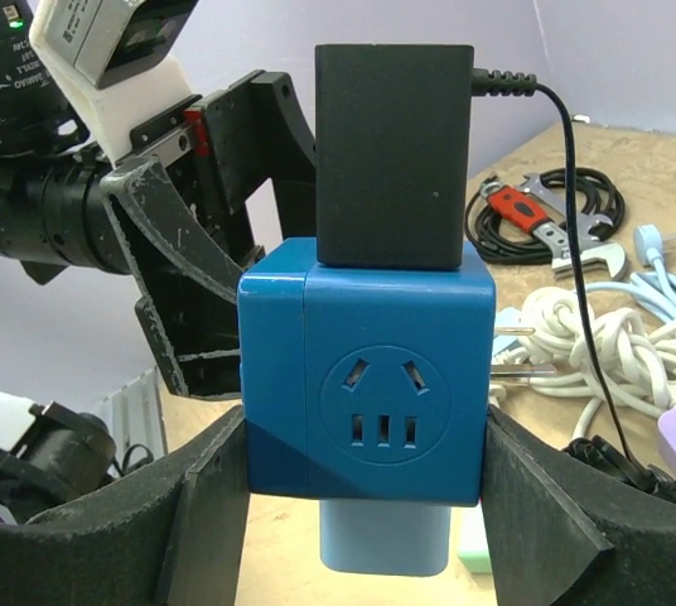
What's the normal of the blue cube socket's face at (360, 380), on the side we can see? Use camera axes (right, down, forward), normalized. x=-0.07, y=0.17, z=-0.98
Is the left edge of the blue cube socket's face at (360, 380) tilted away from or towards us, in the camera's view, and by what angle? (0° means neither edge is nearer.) 2° away
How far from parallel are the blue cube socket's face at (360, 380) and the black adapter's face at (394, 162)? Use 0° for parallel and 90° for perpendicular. 1°
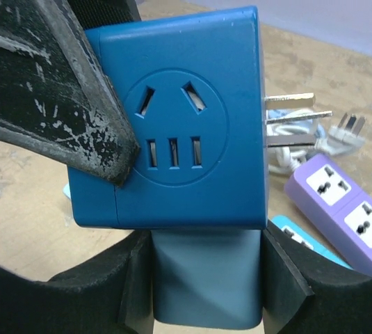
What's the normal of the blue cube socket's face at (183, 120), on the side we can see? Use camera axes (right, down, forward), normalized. x=-0.21, y=0.15, z=-0.97
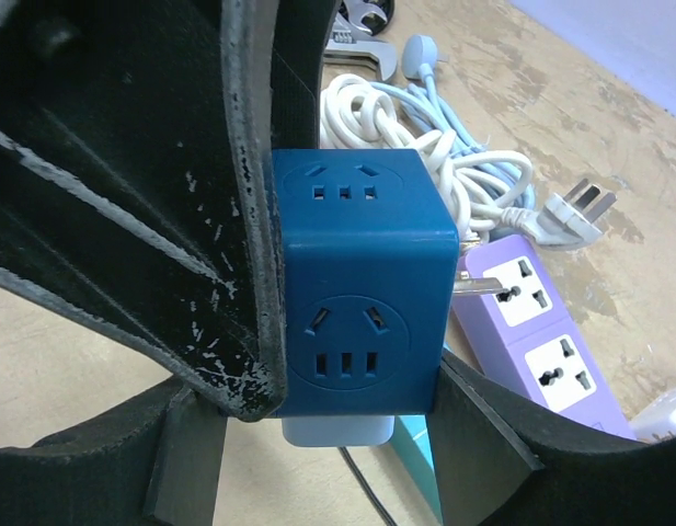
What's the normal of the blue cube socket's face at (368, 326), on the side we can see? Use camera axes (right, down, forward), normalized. x=0.06, y=0.47, z=-0.88
